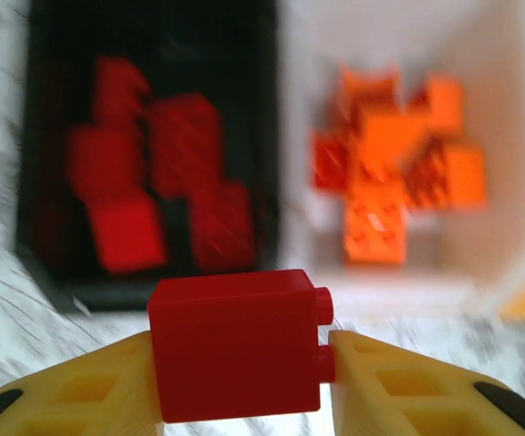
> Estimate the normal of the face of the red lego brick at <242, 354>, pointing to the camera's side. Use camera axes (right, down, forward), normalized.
[0.11, 0.12, -0.99]
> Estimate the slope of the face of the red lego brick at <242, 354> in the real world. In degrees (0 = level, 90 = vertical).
11 deg
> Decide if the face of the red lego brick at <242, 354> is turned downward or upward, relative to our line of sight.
down
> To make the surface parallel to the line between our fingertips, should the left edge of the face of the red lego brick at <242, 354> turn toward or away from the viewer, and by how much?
turn it away from the viewer by 4 deg
